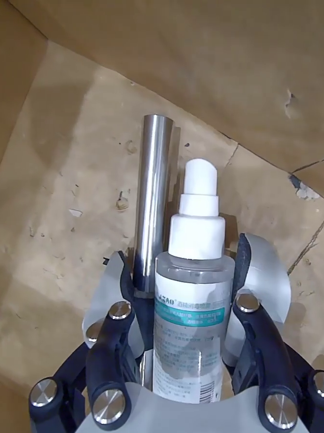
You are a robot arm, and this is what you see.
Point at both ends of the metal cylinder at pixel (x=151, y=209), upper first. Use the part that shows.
(x=159, y=115) and (x=143, y=296)
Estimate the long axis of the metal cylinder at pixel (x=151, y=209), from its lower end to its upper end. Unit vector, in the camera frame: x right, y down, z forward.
x=0.10, y=-0.99, z=-0.09
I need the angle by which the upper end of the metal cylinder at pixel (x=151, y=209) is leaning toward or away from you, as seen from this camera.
4 degrees toward
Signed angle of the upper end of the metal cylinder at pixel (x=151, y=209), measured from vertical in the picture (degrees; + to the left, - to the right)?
-5
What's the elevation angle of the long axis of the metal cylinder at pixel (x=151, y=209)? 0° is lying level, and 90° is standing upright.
0 degrees
